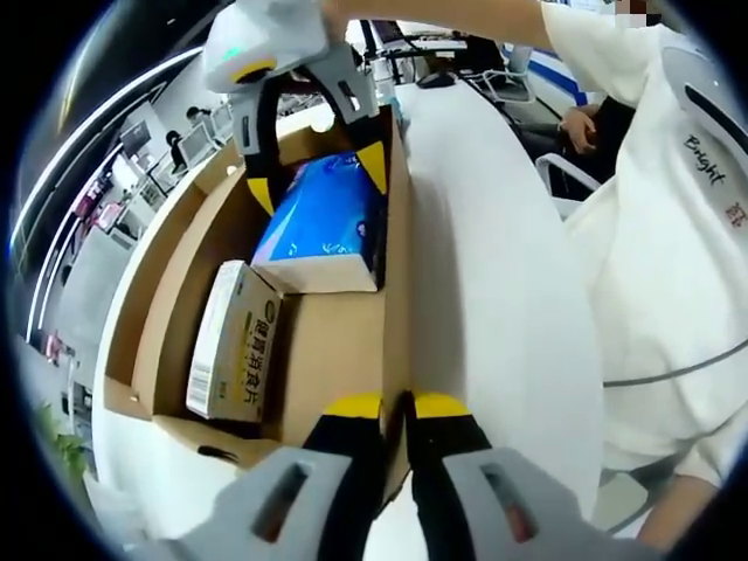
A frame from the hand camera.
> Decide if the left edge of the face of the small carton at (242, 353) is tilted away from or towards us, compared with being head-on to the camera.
Towards
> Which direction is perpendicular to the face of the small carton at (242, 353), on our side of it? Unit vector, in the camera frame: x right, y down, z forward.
(0.97, -0.07, -0.23)
